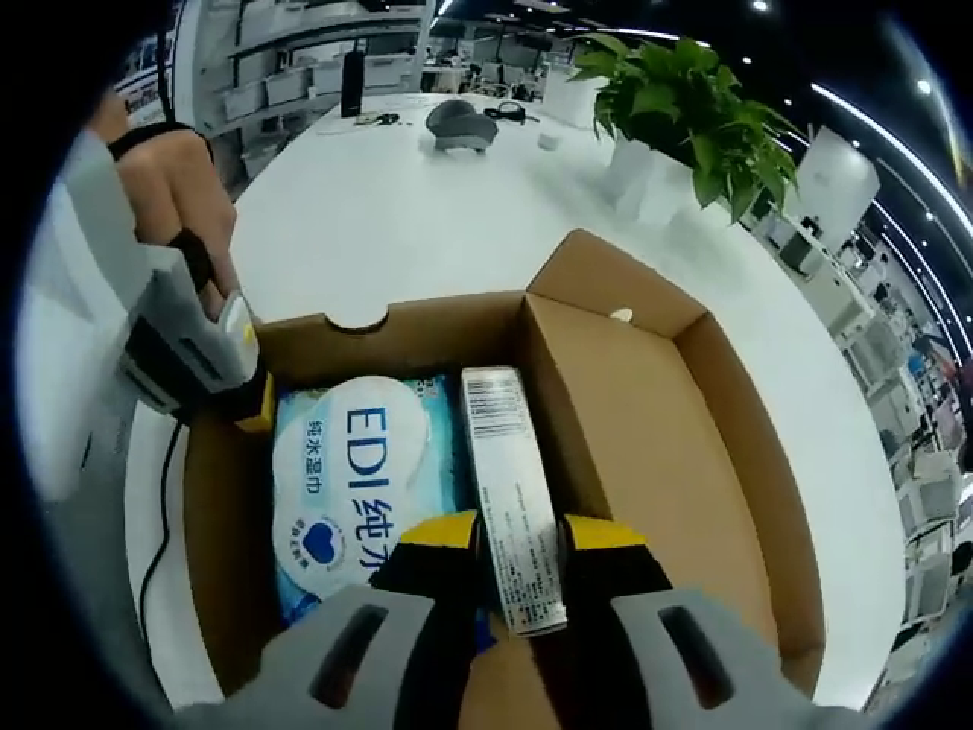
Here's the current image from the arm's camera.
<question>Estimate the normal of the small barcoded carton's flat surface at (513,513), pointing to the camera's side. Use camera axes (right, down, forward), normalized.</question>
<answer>(0.03, -0.58, -0.81)</answer>
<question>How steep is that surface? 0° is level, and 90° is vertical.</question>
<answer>7°</answer>
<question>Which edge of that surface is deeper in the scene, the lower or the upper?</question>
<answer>The upper edge</answer>
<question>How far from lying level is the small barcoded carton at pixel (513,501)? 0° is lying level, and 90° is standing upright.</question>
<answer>2°</answer>
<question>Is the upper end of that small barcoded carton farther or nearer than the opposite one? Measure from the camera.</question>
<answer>Farther</answer>
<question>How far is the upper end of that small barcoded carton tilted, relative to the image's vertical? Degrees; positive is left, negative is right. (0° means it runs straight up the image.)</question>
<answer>11</answer>
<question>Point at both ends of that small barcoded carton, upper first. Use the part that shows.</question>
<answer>(488,364) and (540,634)</answer>
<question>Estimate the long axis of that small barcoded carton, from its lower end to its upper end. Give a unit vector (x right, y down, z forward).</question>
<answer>(-0.13, -0.81, 0.57)</answer>
